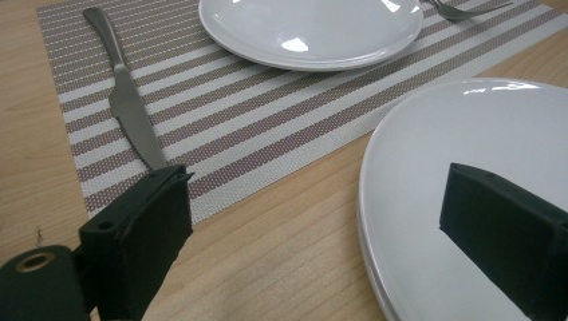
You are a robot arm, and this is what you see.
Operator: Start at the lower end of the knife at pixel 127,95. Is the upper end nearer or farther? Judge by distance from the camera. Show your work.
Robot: Ends: upper 98,6; lower 152,170
Axis, lower to upper (right, down, forward): [-0.48, -0.72, 0.50]
Result: Farther
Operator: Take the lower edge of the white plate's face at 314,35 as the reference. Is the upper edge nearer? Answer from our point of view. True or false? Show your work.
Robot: Normal (right, down, forward): [0.01, -0.59, -0.81]
Result: False
